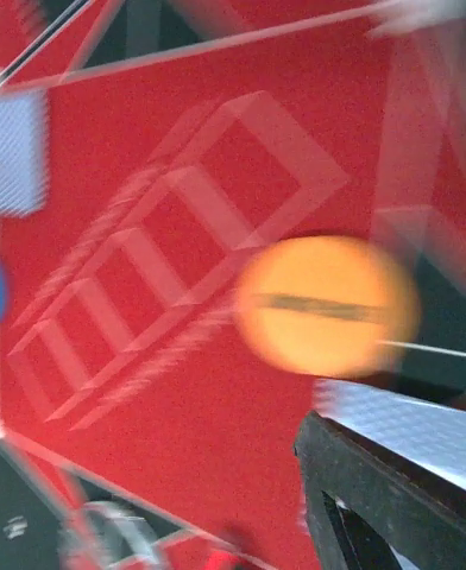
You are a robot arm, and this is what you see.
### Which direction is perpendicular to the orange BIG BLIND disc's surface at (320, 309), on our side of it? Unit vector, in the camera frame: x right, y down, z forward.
(-0.41, 0.11, -0.91)

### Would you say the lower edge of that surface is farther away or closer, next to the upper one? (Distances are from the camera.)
Farther away

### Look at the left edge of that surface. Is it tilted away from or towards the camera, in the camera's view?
Away from the camera

